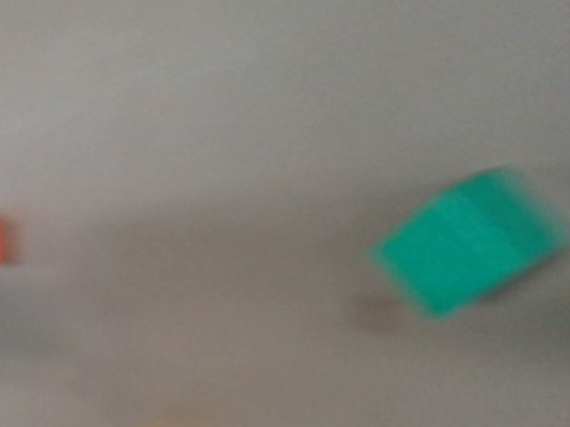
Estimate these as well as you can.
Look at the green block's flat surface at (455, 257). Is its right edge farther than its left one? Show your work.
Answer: Normal (right, down, forward): [-0.58, 0.26, -0.77]
Result: no
